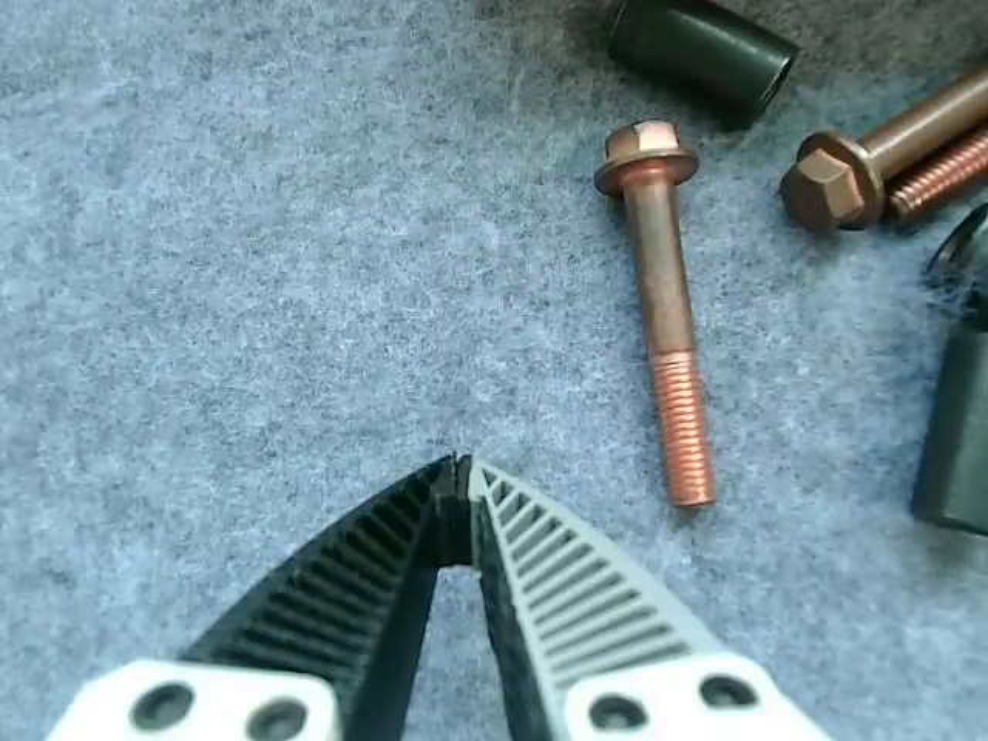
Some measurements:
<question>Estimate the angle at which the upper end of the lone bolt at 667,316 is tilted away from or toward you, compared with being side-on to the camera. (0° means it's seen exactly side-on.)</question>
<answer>10° away from me</answer>
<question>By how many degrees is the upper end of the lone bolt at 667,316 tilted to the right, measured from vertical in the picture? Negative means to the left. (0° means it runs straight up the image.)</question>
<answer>-8</answer>
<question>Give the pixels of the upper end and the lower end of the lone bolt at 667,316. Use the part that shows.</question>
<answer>639,123 and 695,505</answer>
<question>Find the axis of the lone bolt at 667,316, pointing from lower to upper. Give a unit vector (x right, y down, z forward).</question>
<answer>[-0.11, -0.99, 0.12]</answer>
